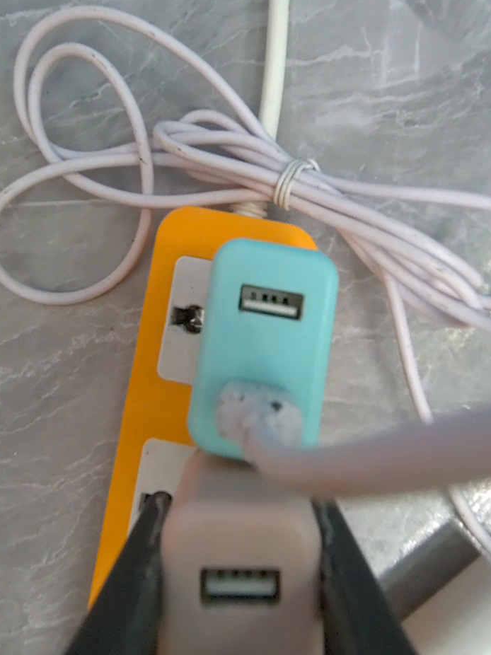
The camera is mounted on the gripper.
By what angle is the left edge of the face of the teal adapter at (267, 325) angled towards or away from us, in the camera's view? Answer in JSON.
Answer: {"direction": "none", "degrees": 0}
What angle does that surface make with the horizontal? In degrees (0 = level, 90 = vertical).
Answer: 2°.
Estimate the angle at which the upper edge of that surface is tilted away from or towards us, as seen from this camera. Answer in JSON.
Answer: {"direction": "towards", "degrees": 4}
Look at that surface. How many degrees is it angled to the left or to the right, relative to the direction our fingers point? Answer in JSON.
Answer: {"direction": "left", "degrees": 4}
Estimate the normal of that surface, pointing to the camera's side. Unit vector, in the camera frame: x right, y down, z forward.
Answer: (-0.05, 0.07, -1.00)
